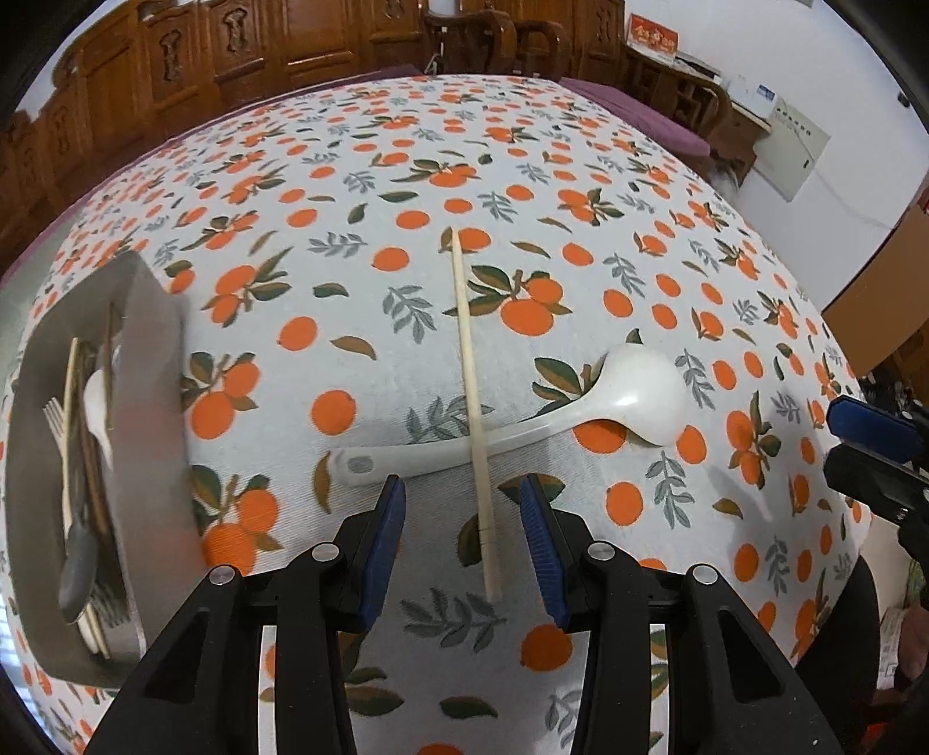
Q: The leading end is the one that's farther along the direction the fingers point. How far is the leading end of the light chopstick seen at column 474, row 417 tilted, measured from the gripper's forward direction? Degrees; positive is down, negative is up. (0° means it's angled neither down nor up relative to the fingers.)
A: -49
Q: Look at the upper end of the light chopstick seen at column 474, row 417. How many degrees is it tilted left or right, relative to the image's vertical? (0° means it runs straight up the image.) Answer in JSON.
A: {"direction": "left", "degrees": 6}
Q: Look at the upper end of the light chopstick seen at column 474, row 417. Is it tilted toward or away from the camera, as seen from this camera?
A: away
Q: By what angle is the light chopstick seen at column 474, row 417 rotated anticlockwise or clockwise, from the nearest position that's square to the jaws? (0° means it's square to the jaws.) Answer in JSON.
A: {"direction": "anticlockwise", "degrees": 7}
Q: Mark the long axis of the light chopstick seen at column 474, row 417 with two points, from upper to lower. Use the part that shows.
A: column 453, row 231 and column 494, row 602
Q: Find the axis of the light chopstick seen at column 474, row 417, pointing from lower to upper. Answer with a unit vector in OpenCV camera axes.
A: x=-0.09, y=-0.88, z=0.47
